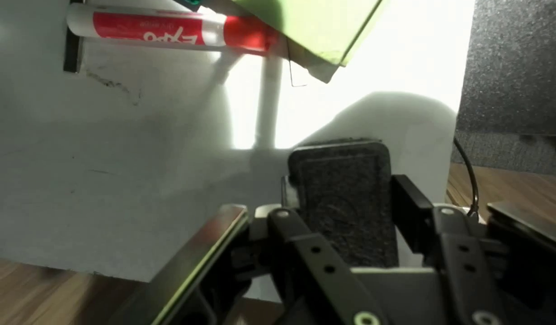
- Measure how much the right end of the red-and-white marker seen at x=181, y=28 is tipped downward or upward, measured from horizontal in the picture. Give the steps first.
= Ends: right x=277, y=35; left x=66, y=19
Result: downward by 4°
